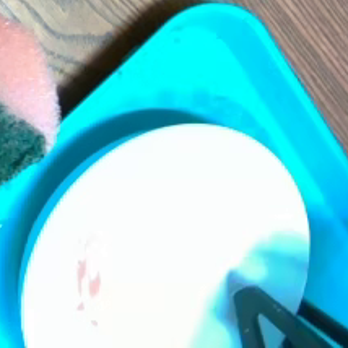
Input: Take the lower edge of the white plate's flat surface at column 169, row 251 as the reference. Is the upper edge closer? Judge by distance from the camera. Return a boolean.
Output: True
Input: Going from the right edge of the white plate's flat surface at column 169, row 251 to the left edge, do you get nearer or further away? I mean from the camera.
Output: Nearer
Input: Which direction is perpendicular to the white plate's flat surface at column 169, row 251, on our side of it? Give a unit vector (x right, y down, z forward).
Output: [0.62, 0.33, -0.71]
